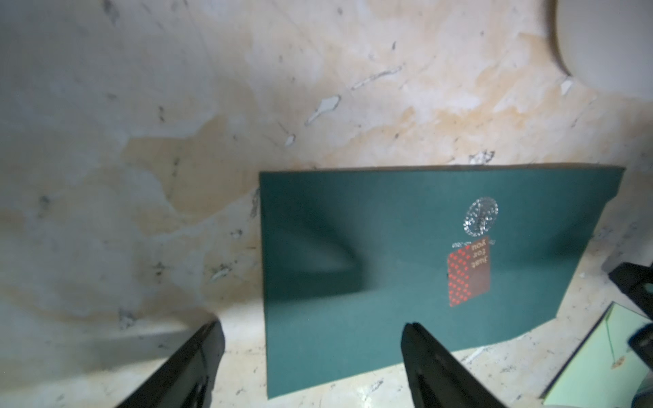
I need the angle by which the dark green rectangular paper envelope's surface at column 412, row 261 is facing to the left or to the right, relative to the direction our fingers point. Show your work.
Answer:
Normal (right, down, forward): x=0.31, y=0.31, z=-0.90
Fingers: x=-0.04, y=-0.45, z=0.89
Result: right by 16°
